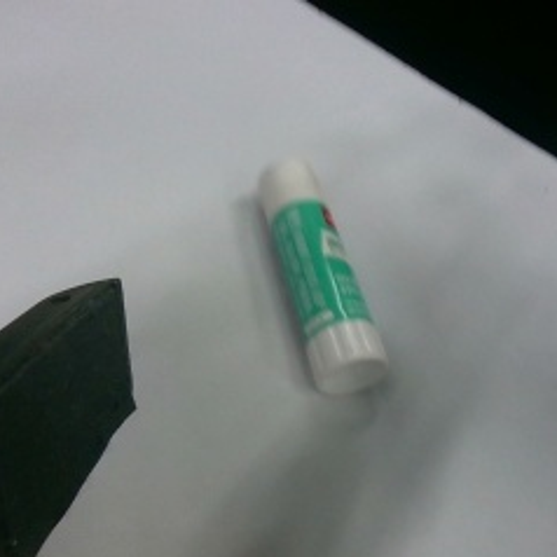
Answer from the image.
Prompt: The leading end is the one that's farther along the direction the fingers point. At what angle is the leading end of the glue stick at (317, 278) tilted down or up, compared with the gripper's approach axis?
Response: up by 38 degrees

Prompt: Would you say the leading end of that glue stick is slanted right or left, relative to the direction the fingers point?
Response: left

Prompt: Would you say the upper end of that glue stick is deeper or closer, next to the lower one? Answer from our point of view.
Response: deeper

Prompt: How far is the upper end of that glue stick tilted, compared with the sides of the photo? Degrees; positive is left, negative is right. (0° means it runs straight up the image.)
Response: 20

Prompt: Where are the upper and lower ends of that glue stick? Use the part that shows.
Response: (276, 164) and (358, 391)

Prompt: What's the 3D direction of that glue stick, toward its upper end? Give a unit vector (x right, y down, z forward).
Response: x=-0.24, y=-0.79, z=0.57

